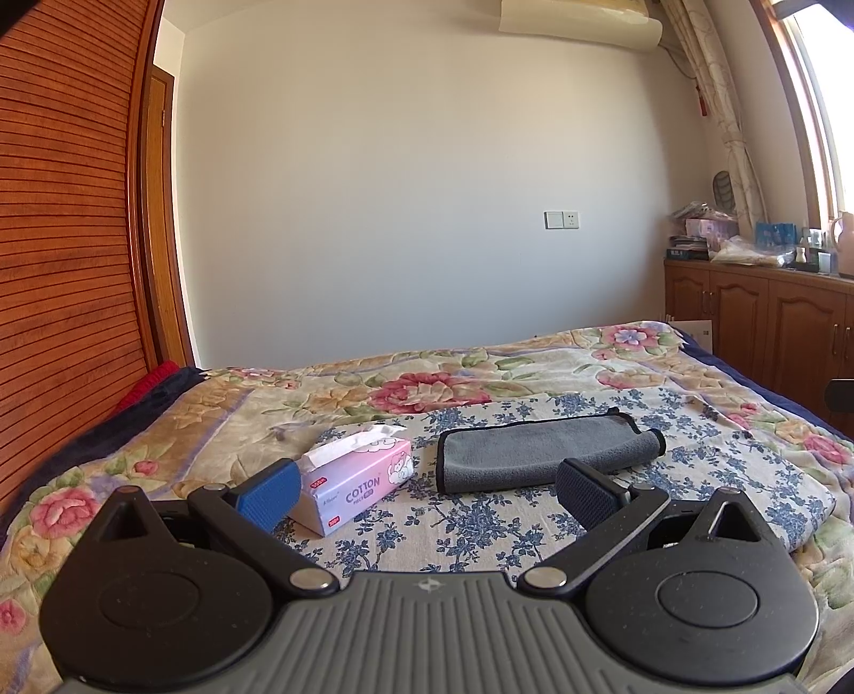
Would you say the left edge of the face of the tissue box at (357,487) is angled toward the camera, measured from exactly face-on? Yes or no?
Yes.

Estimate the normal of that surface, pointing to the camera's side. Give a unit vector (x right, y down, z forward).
(0.79, 0.04, -0.61)

